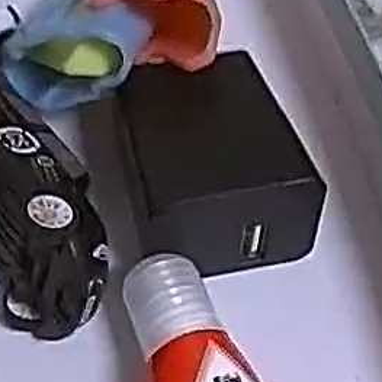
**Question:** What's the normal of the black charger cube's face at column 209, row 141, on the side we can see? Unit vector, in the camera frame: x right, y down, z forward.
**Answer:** [0.03, -0.67, -0.74]

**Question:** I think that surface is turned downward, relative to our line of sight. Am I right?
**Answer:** Nope

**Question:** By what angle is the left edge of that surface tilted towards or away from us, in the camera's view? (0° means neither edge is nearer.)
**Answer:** Towards by 4 degrees

